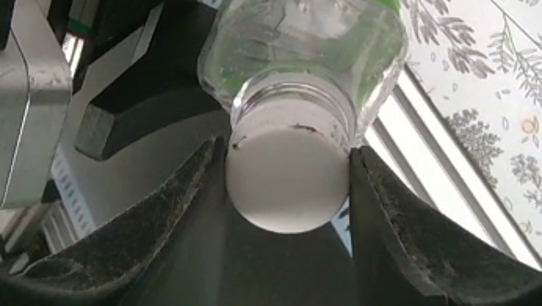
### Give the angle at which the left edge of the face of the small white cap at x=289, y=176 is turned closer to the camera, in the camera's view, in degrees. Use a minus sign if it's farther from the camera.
0

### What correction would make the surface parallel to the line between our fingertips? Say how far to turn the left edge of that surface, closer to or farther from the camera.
Turn it farther from the camera by 1°

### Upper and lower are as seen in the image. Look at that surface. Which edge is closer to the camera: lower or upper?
Upper

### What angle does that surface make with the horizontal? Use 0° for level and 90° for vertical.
45°

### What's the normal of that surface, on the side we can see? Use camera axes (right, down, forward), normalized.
(-0.02, 0.51, -0.86)

